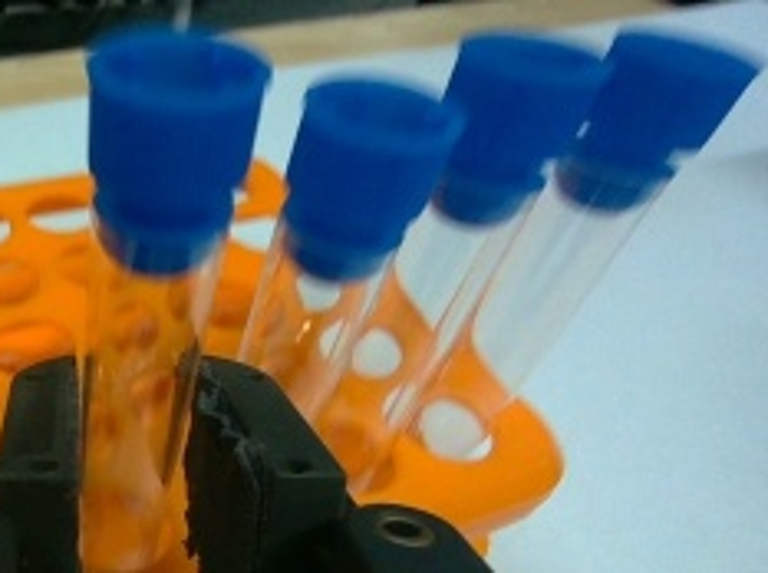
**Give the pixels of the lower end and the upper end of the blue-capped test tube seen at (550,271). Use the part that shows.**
(439,454) and (693,40)

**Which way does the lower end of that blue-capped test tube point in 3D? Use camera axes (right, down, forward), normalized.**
(-0.25, 0.75, 0.61)

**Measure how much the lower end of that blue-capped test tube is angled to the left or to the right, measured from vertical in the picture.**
Left by 32°.

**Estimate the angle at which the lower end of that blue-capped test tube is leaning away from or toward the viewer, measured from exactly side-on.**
Away by 36°.

